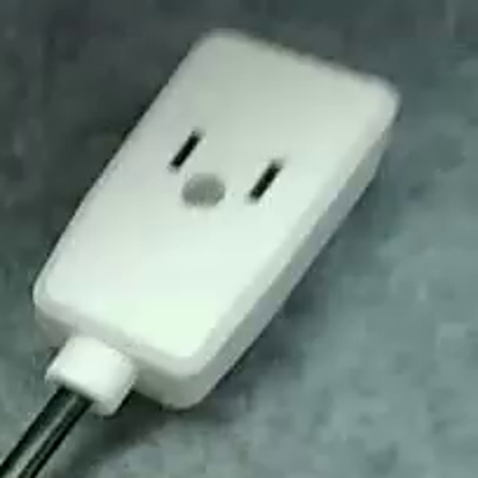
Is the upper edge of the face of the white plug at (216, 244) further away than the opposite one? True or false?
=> true
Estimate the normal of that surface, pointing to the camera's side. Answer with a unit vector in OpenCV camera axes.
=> (0.00, -0.45, -0.89)
